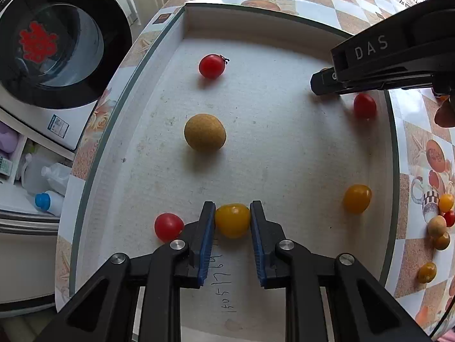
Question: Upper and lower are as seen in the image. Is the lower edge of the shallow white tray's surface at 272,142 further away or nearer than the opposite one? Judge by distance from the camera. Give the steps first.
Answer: Normal (right, down, forward): x=-0.04, y=-0.24, z=-0.97
Result: Nearer

